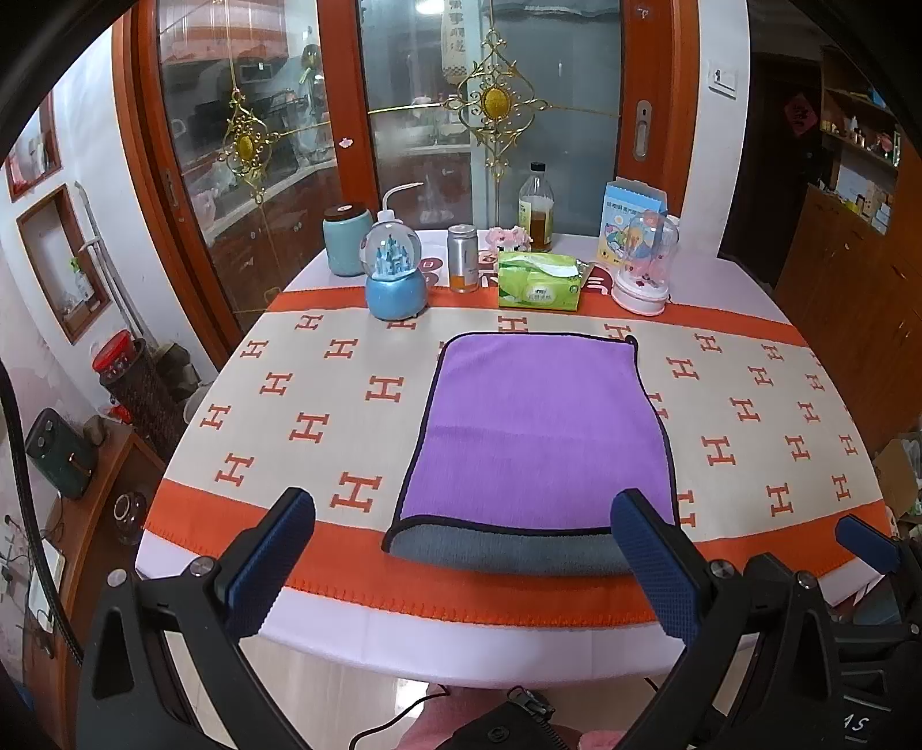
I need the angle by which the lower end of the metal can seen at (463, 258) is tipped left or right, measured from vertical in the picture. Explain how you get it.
Ends: lower (463, 292); upper (462, 224)
Result: right by 1°
